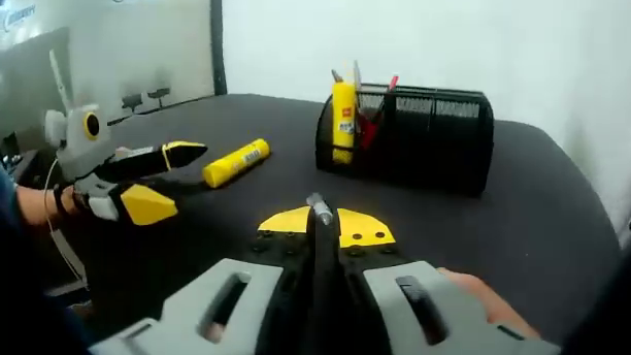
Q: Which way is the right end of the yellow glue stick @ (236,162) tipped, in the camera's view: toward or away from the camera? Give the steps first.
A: Ends: right (267,144); left (204,180)
Axis, left to right (right, down, forward): (0.49, -0.50, 0.71)
Result: away
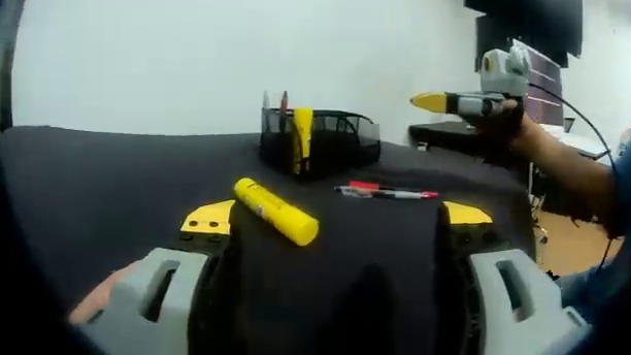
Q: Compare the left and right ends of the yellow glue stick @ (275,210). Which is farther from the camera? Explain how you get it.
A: Ends: left (237,181); right (315,237)
Axis, right to left (right, down, forward): (-0.72, -0.32, 0.61)
Result: left
